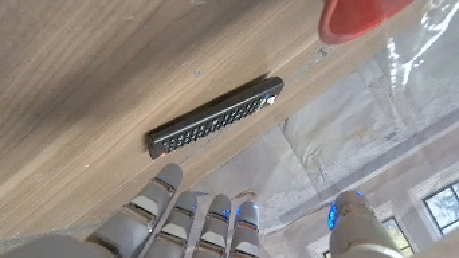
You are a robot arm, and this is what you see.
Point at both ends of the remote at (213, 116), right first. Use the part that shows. (283, 82) and (147, 149)
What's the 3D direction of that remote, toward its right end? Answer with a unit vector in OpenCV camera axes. [0.82, -0.37, 0.43]
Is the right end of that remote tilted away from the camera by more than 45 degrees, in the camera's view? nope
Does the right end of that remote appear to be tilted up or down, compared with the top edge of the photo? up
